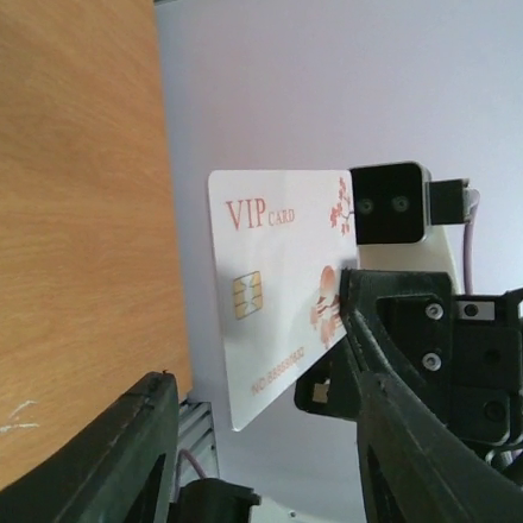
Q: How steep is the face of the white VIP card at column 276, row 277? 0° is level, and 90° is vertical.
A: 16 deg
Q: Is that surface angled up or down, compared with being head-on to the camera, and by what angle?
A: Up by 3 deg
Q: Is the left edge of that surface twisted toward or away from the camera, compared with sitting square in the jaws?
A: Toward the camera
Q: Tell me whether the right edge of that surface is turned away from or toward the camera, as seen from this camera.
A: Away from the camera
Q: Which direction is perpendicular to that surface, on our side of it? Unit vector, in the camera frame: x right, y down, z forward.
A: [0.87, -0.04, -0.48]
